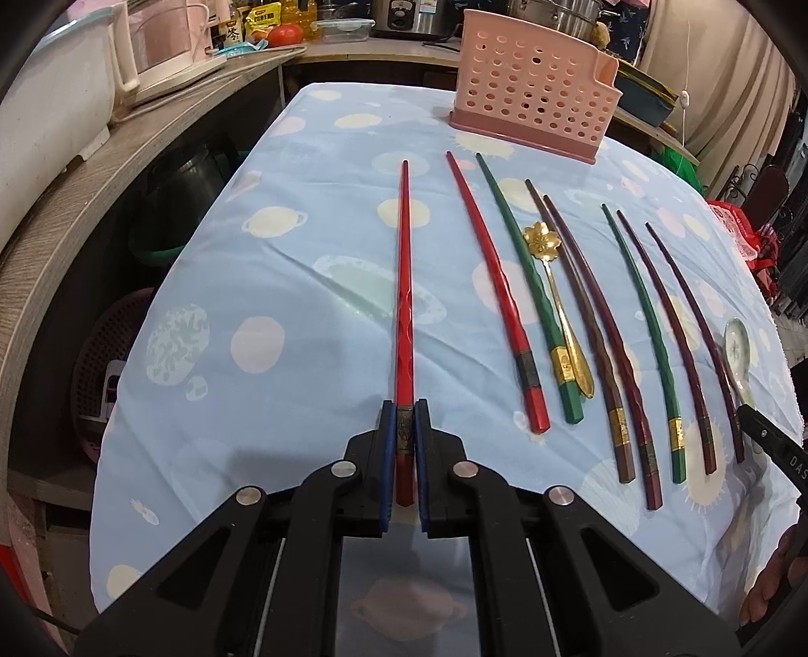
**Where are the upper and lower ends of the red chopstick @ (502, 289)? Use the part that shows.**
(447, 151) and (541, 432)

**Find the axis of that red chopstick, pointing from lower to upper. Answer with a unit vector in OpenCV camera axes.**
x=-0.09, y=-0.85, z=0.51

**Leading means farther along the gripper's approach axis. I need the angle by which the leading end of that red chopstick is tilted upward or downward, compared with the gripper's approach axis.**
44 degrees up

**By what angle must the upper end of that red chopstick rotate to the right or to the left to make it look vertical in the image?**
turn it 19 degrees right

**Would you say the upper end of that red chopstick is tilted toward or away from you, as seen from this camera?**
away

